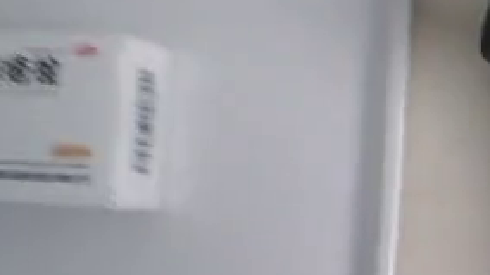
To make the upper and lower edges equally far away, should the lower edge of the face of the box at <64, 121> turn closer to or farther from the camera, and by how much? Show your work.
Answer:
Normal (right, down, forward): (-0.48, -0.05, -0.87)
Result: Turn it 5° farther from the camera.
